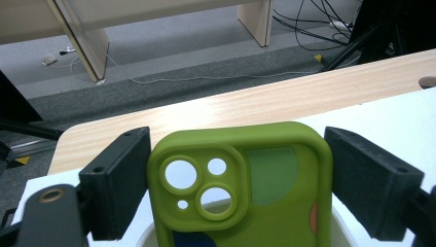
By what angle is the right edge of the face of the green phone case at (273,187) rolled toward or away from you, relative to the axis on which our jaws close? away from me by 1 deg
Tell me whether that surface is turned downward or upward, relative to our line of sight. downward
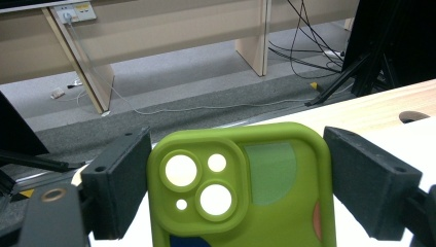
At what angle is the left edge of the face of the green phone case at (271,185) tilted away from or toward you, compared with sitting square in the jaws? toward me by 2 deg
